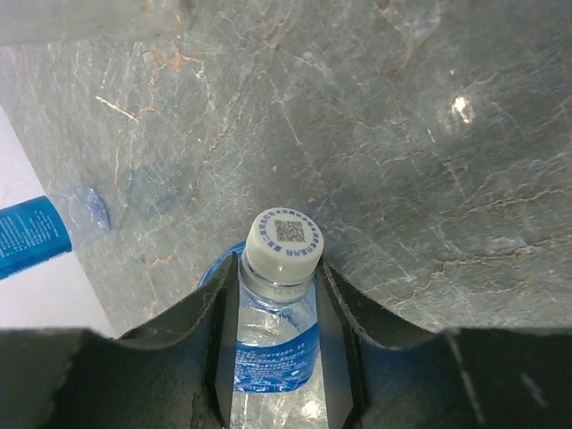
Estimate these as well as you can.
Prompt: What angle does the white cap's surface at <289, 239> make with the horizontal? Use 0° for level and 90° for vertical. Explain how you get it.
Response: Normal (right, down, forward): (0.24, -0.71, -0.67)
Up: (-0.66, 0.36, -0.66)
Result: 88 degrees.

